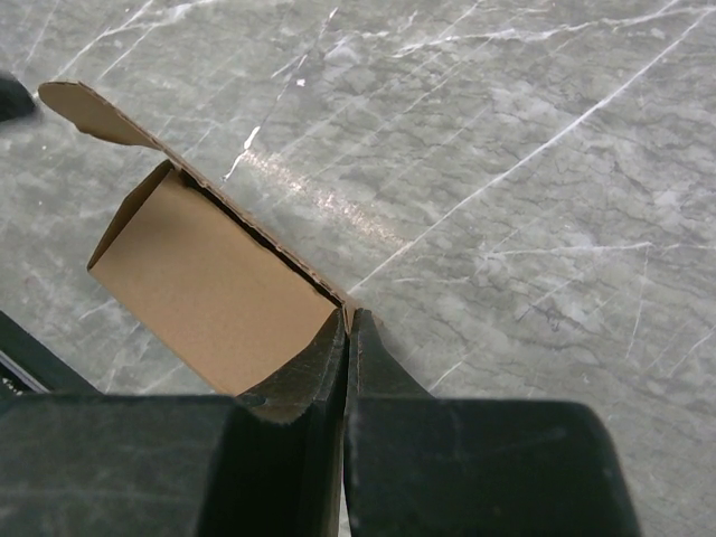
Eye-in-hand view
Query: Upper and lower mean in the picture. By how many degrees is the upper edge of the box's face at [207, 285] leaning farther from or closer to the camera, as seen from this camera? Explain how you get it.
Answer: Normal (right, down, forward): x=-0.17, y=-0.08, z=-0.98
Result: 3 degrees farther
